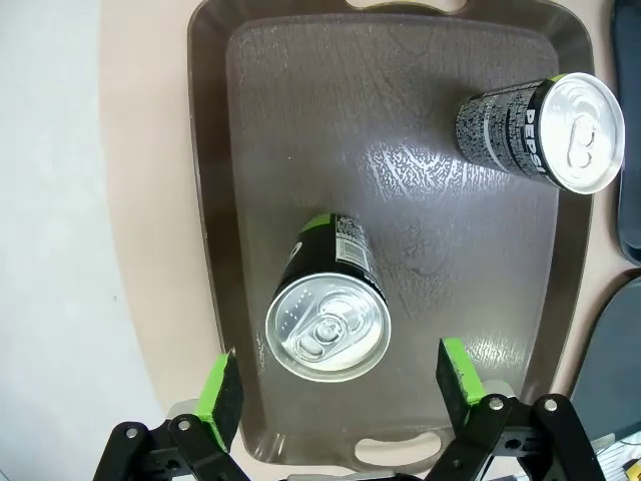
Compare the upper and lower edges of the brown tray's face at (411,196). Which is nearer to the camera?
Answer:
Upper.
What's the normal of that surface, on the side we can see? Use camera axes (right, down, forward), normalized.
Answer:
(-0.02, 0.29, -0.96)
